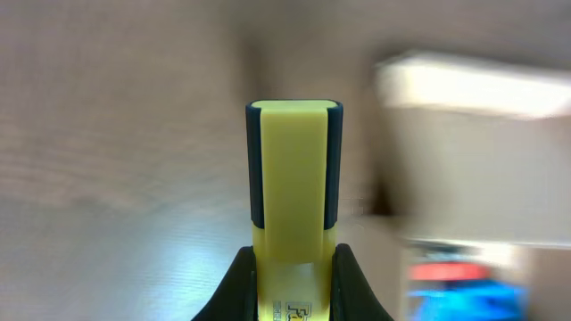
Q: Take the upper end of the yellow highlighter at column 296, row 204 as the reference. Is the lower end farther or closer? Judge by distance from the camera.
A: Farther.
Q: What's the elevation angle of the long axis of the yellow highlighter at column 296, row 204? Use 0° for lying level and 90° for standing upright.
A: 10°.
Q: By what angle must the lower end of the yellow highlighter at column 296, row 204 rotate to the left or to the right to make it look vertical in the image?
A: Turn it 2° to the left.
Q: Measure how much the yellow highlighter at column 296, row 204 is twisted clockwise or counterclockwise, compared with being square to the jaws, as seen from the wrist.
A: 3° counterclockwise.
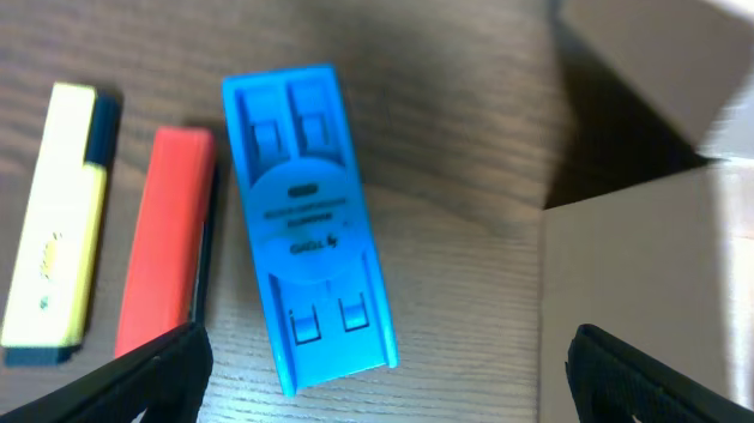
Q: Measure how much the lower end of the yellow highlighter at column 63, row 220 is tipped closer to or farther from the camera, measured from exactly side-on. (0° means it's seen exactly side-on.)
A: 4° closer to the camera.
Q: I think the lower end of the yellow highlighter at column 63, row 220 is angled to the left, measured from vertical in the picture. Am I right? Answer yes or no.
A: Yes.
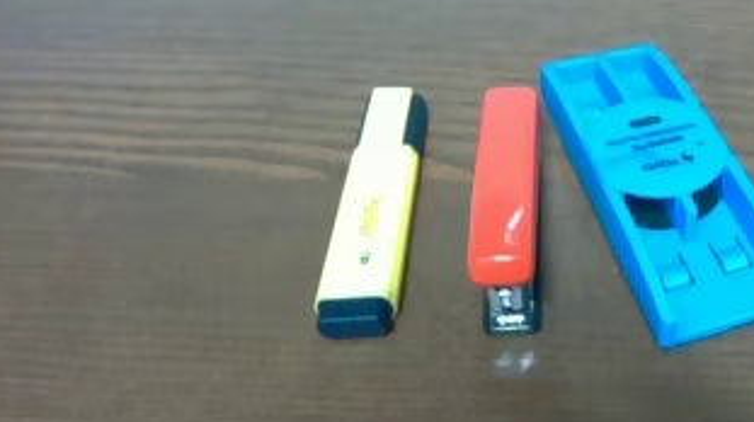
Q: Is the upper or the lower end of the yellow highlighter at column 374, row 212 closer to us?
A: The lower end.
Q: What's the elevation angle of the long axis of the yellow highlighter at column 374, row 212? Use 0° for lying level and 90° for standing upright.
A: 1°.
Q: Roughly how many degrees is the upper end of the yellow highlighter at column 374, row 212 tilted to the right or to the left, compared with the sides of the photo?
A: 11° to the right.
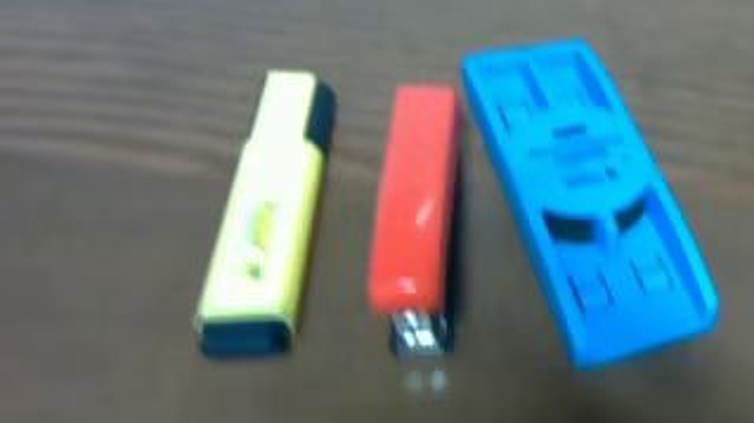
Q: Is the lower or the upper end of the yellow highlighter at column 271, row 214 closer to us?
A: The lower end.
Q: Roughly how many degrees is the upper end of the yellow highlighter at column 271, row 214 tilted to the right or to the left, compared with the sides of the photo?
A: 14° to the right.
